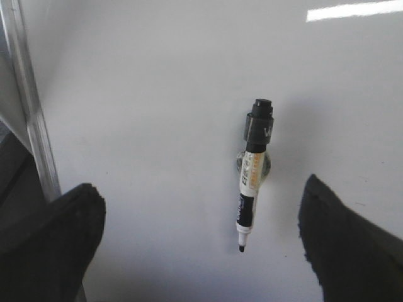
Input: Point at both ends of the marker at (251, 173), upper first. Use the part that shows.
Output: (262, 99) and (240, 251)
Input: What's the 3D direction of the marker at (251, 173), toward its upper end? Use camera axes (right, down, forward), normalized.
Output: [0.09, -0.93, -0.35]
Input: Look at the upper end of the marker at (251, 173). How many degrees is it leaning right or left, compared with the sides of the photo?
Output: right by 8°
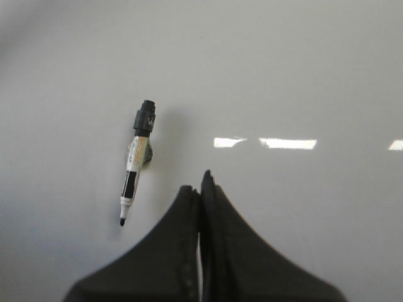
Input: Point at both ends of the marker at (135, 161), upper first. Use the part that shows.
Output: (149, 100) and (121, 226)
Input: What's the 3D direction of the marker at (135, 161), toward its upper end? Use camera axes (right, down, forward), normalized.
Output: [0.19, -0.98, 0.07]
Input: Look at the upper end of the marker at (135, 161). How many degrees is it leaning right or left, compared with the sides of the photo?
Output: right by 13°
